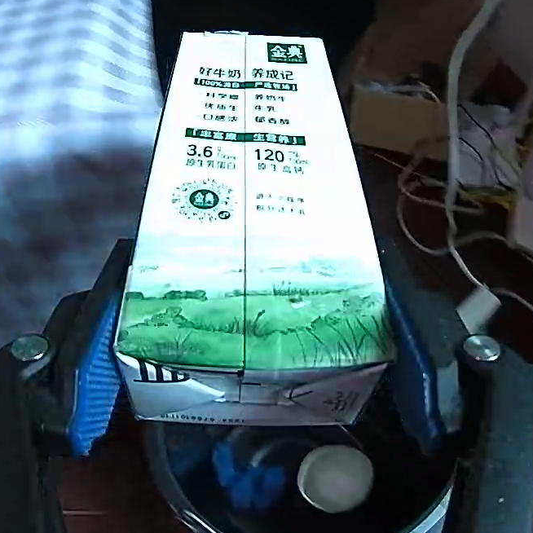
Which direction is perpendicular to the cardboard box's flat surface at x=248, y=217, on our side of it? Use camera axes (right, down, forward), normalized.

[0.08, -0.62, -0.78]

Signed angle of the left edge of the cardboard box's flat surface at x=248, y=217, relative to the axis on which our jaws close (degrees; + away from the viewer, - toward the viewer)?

-3

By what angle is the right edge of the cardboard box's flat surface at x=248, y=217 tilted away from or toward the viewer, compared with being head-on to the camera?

away from the viewer by 4 degrees

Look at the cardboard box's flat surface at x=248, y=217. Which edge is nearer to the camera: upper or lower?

the lower edge

